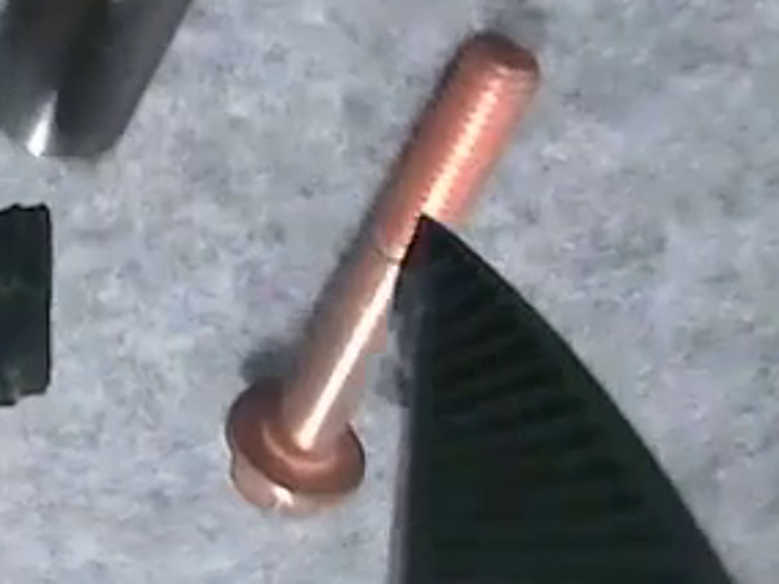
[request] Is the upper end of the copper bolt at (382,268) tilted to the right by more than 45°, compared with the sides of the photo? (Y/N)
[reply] N
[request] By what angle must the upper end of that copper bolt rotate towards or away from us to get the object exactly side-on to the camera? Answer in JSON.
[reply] {"turn": "away", "degrees": 35}
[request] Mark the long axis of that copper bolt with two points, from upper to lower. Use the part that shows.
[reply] (507,38) and (255,505)
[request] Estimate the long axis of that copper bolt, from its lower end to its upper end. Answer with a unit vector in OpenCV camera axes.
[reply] [0.41, -0.72, -0.56]
